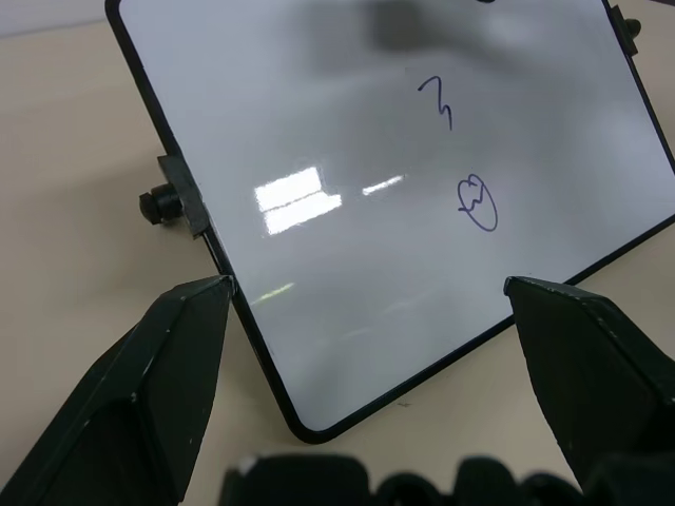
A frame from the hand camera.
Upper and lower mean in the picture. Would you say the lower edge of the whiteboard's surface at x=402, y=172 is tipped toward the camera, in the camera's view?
Yep.

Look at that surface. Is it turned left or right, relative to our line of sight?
Right.

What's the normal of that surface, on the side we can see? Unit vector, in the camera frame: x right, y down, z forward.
[0.33, -0.14, -0.94]

